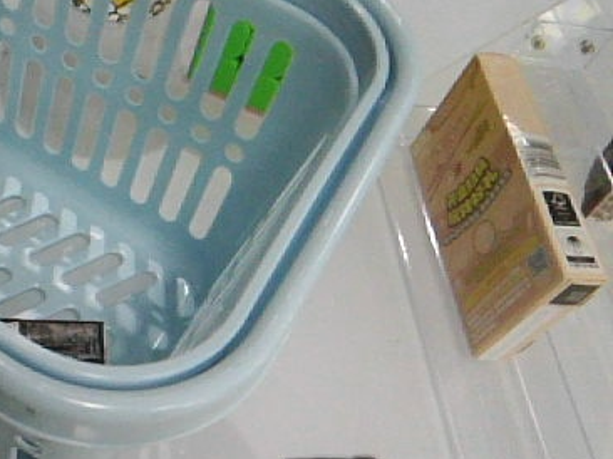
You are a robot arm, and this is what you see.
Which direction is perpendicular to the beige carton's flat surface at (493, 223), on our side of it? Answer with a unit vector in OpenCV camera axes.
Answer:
(-0.92, -0.08, -0.39)
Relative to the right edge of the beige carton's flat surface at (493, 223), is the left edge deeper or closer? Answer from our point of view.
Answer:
Deeper
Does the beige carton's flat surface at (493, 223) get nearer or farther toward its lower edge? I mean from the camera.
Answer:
Nearer
